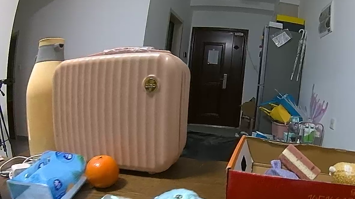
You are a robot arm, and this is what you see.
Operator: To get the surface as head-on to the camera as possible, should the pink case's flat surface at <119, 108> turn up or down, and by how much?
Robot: turn it up by 7 degrees
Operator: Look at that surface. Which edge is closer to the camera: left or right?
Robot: the right edge
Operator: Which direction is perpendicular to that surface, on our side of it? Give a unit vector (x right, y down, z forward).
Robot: (-0.23, 0.07, -0.97)
